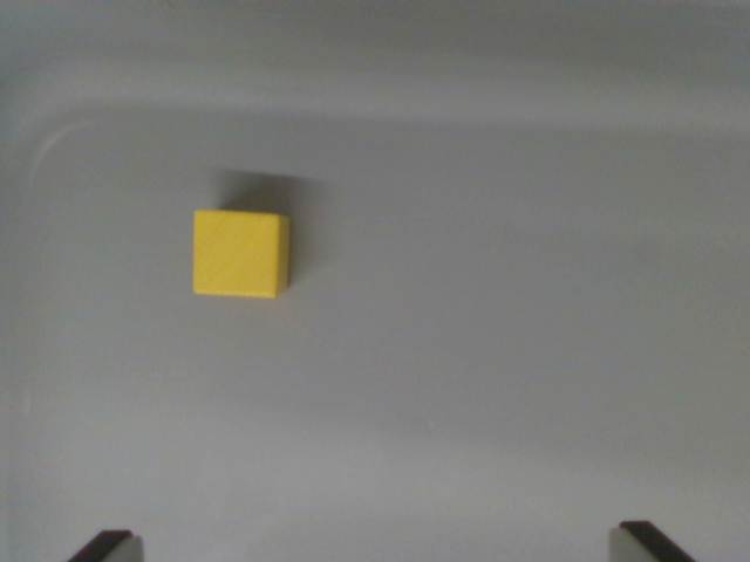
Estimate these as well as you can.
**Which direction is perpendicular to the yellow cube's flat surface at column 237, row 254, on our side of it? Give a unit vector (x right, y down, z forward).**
x=-0.01, y=0.04, z=-1.00

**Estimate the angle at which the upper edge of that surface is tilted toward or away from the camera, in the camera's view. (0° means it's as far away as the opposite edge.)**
0°

